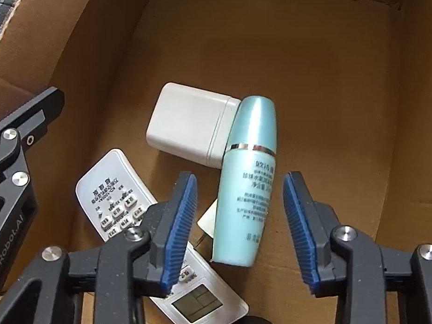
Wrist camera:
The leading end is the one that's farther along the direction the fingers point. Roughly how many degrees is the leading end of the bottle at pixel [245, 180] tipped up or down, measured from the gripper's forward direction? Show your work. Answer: Ends: upper [258, 95]; lower [232, 264]
Axis, lower to upper (right, down, forward): [0.18, -0.96, 0.21]
Fingers: [0.08, -0.44, 0.89]
Result: up by 51 deg
